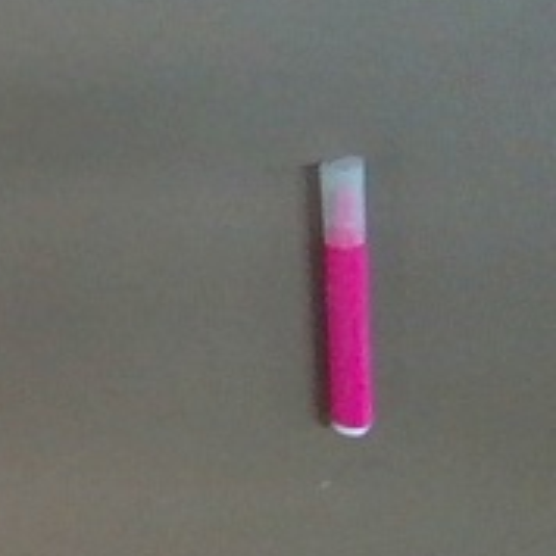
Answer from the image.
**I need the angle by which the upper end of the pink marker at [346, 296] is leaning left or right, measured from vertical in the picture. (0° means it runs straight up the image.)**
left by 2 degrees

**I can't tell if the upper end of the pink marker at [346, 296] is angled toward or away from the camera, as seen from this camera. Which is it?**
toward

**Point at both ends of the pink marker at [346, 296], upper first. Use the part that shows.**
[341, 158] and [351, 435]

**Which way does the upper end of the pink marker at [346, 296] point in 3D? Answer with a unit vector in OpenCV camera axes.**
(-0.05, -0.90, -0.43)

